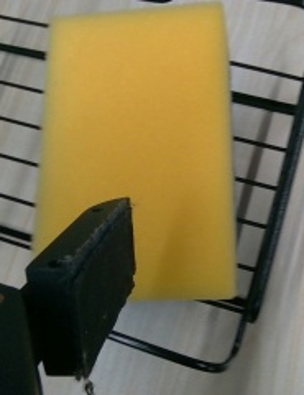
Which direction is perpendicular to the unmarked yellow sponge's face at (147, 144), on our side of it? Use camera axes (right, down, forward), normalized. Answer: x=-0.27, y=-0.18, z=-0.94
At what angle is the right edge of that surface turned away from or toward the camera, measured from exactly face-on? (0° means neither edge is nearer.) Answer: toward by 17 deg
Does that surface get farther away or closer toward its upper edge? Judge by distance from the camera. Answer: farther away
